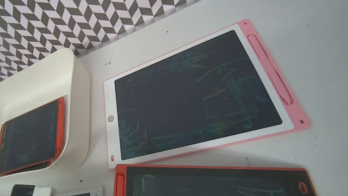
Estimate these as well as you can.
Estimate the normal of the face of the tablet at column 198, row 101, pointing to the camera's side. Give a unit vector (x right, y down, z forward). [-0.15, -0.48, -0.86]
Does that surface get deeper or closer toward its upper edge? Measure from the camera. Deeper.
